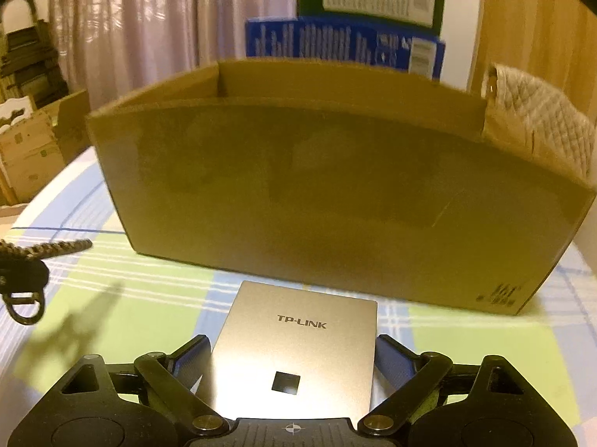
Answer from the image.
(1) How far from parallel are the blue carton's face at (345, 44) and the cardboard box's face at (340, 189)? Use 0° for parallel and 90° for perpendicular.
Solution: 5 degrees
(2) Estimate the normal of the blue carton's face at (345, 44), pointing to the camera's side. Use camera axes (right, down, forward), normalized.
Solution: [-0.12, 0.61, -0.79]
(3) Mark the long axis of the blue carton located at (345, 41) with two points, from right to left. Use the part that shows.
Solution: (442, 62) and (245, 37)
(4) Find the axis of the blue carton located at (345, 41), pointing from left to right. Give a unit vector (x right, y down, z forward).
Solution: [0.99, 0.11, -0.06]
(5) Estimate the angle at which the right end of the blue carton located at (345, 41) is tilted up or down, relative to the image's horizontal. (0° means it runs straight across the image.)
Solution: 7 degrees down
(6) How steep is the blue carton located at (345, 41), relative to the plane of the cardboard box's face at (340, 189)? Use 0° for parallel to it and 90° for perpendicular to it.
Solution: 5 degrees
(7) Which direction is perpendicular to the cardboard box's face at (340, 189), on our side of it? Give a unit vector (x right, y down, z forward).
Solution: [-0.20, 0.61, -0.76]
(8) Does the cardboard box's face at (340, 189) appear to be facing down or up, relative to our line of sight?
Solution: down
